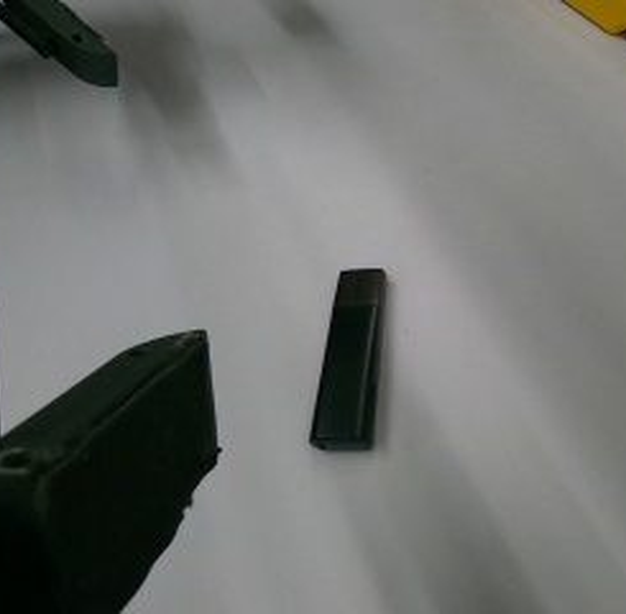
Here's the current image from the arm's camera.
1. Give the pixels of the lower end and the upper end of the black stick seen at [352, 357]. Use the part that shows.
[339, 451] and [364, 267]
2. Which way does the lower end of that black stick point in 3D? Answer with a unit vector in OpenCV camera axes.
x=-0.16, y=0.83, z=-0.54
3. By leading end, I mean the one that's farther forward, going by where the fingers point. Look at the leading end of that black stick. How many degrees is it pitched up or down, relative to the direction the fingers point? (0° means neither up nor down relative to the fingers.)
up by 38 degrees
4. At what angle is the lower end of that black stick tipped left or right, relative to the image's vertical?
left by 8 degrees
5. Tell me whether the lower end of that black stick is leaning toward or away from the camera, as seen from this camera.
toward
